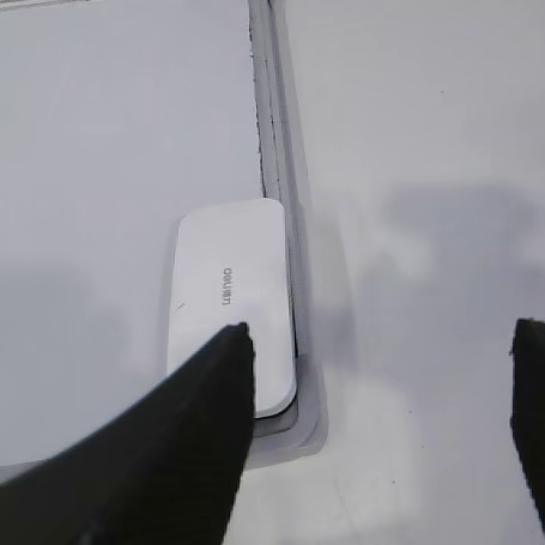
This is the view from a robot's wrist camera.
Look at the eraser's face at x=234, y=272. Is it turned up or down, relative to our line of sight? Up
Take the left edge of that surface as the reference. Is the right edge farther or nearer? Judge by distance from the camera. Nearer
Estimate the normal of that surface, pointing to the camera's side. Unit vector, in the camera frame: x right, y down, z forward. x=-0.21, y=-0.59, z=-0.78
